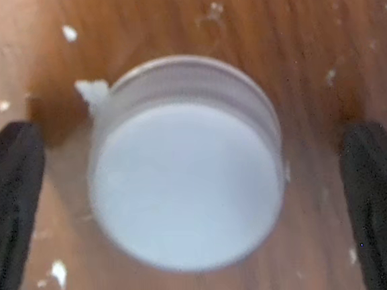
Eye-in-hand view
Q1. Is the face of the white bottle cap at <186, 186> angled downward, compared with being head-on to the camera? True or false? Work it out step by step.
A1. Normal (right, down, forward): [0.03, 0.60, -0.80]
Result: true

